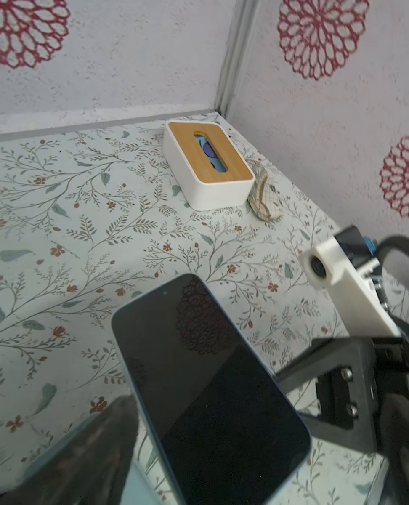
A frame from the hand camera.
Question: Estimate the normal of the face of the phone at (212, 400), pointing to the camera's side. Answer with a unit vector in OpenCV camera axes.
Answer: (-0.14, -0.65, -0.74)

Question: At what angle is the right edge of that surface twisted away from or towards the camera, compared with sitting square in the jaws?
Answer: 0°

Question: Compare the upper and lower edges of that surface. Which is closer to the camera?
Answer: the lower edge

